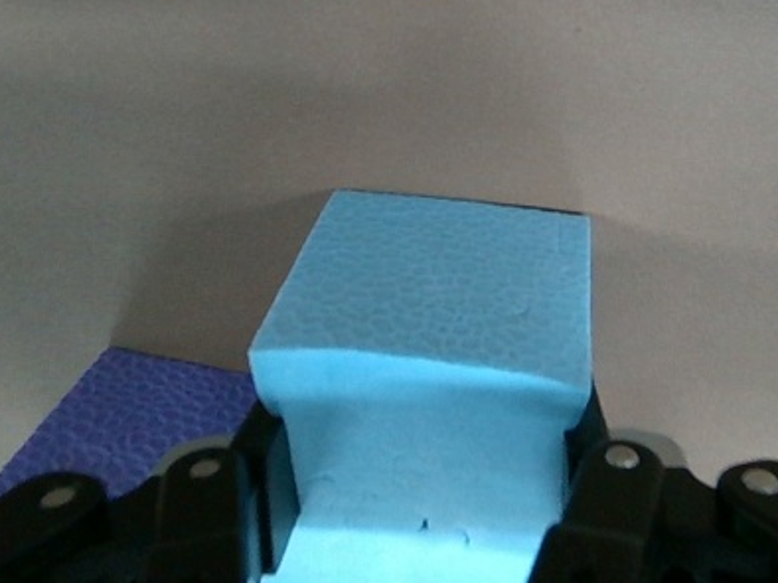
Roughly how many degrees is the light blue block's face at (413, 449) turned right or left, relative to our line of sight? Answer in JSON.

{"direction": "left", "degrees": 11}

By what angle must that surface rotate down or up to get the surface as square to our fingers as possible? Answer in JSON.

{"turn": "up", "degrees": 11}

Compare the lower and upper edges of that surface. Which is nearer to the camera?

upper

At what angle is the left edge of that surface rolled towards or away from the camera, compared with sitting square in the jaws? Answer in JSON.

{"direction": "away", "degrees": 5}

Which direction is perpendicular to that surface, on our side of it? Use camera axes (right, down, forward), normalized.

(-0.18, 0.50, -0.85)

